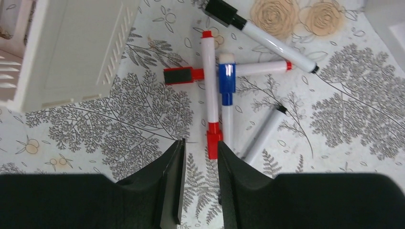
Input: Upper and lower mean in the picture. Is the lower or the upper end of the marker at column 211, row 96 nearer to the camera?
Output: the upper end
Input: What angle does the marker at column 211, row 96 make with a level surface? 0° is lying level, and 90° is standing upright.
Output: 4°
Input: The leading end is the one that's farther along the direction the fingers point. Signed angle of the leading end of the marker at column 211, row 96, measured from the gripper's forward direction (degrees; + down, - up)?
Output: -55
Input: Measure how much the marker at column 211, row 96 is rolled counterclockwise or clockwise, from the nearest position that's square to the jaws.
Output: counterclockwise by 6°
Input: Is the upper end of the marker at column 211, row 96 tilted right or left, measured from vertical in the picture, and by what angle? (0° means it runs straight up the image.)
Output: left by 4°
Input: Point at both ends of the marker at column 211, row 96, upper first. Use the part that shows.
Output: column 206, row 31 and column 216, row 158
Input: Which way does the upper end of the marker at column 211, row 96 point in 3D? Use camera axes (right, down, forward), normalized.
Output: [-0.08, -0.97, -0.24]
